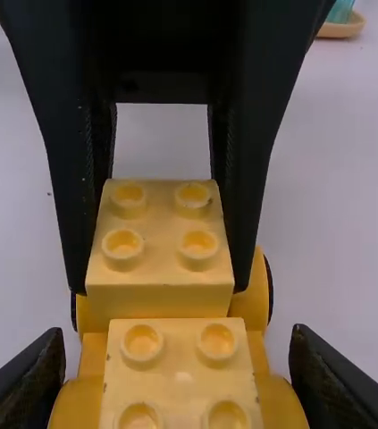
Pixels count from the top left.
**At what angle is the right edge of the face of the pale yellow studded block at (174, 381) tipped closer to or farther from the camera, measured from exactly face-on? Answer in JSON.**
{"direction": "none", "degrees": 0}

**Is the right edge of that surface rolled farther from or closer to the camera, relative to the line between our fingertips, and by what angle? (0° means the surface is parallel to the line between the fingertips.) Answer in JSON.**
{"direction": "farther", "degrees": 1}

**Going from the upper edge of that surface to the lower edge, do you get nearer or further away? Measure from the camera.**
nearer

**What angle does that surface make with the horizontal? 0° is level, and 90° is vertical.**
2°

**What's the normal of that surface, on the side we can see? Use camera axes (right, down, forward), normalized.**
(0.04, -0.70, -0.71)

